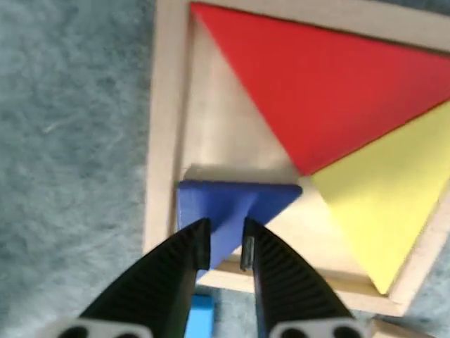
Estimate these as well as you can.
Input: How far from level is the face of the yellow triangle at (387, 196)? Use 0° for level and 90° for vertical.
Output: 1 deg
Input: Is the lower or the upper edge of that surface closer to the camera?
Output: upper
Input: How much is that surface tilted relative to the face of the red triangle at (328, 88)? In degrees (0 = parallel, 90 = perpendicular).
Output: 1 deg
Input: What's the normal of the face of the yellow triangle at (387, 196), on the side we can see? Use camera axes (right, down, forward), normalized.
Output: (-0.06, 0.41, -0.91)
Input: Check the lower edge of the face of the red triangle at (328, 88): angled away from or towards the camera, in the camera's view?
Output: away
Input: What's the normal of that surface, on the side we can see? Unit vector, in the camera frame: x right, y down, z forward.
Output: (-0.05, 0.39, -0.92)
